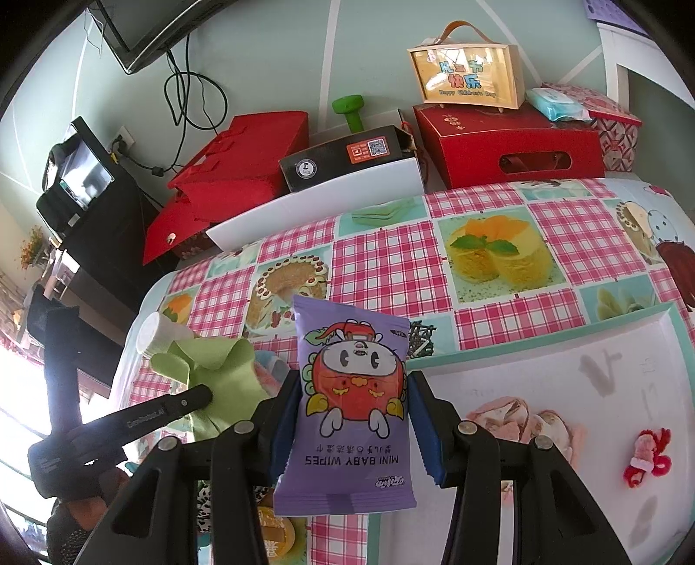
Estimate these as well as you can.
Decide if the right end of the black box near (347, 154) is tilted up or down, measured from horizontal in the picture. up
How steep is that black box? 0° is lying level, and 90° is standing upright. 2 deg
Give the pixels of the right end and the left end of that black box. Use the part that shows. (412, 137) and (284, 177)
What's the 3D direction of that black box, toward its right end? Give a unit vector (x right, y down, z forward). (0.95, -0.26, -0.20)
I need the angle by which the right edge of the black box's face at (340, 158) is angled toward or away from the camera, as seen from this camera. 4 deg toward
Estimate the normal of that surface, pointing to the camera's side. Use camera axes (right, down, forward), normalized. (-0.05, 0.51, -0.86)
